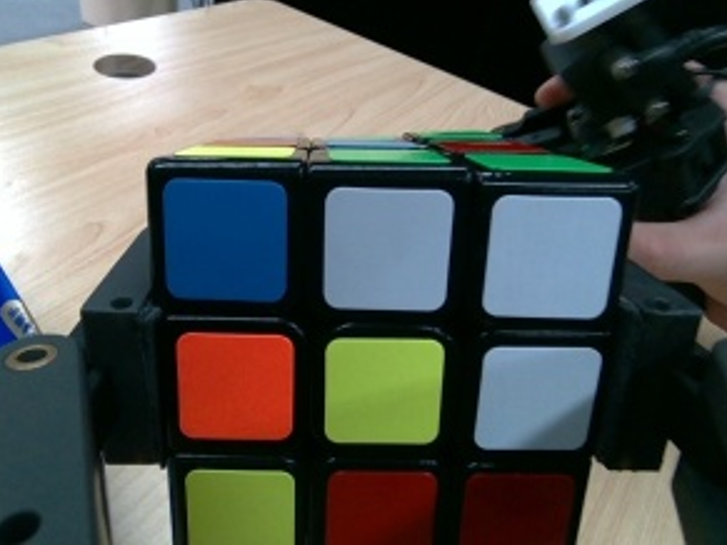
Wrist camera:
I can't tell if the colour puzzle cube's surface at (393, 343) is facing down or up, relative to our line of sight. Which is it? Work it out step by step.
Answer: Normal (right, down, forward): (0.07, 0.22, -0.97)
Result: down
